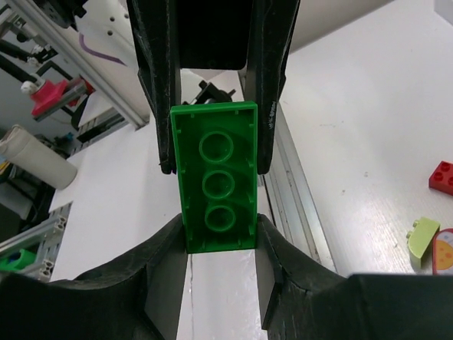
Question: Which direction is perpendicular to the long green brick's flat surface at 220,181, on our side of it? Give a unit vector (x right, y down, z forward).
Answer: [0.04, 0.41, -0.91]

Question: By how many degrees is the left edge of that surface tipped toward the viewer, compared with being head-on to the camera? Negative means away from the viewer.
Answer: 1

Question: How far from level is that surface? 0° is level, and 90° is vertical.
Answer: 69 deg.

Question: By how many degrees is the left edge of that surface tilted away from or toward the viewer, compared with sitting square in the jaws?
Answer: 4 deg toward.

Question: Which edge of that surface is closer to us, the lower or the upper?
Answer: Upper.

